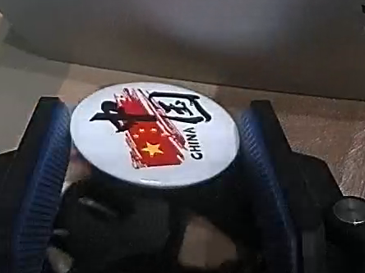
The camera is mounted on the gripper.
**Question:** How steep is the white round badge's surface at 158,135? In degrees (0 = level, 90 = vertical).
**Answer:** 38 degrees

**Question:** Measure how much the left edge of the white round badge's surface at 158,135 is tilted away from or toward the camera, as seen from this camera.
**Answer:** toward by 11 degrees

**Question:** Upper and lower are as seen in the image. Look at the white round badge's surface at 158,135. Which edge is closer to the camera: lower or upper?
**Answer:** lower

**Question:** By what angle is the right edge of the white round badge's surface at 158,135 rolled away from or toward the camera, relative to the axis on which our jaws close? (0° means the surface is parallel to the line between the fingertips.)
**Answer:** away by 8 degrees

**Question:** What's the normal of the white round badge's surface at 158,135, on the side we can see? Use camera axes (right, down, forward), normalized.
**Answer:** [0.17, -0.71, -0.69]

